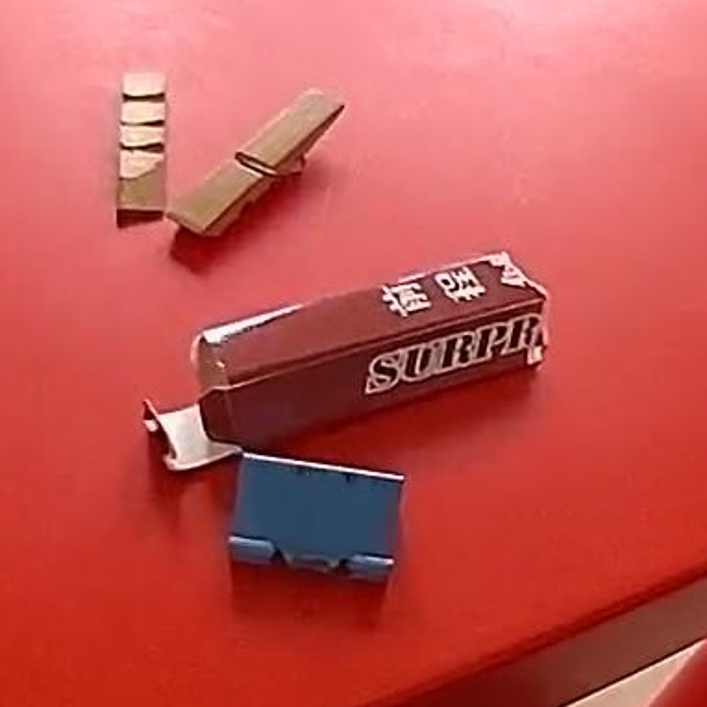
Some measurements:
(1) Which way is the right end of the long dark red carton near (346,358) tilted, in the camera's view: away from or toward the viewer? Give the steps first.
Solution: Ends: right (545,295); left (147,425)
Axis, left to right (right, down, forward): (0.89, -0.28, 0.36)
Result: Away.
